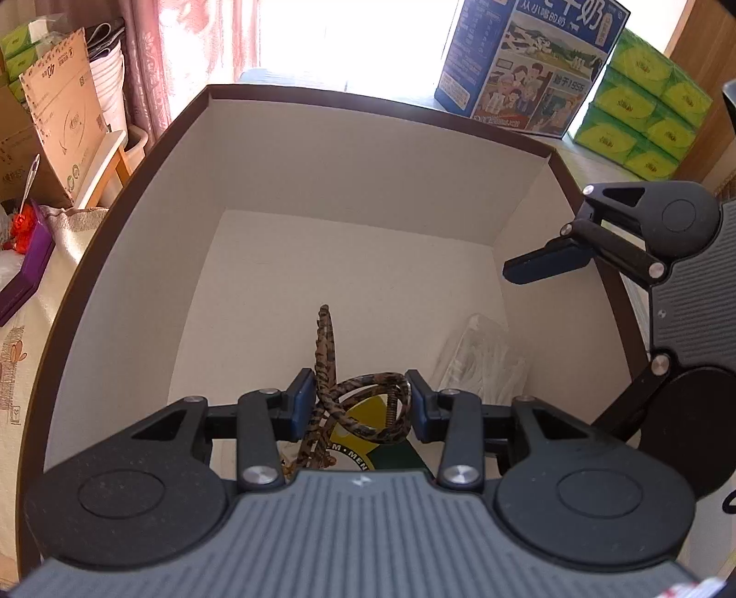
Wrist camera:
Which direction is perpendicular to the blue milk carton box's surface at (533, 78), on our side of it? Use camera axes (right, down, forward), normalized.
(0.30, 0.85, -0.43)
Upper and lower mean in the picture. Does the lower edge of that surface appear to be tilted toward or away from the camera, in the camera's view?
Away from the camera
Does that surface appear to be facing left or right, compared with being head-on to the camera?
Right
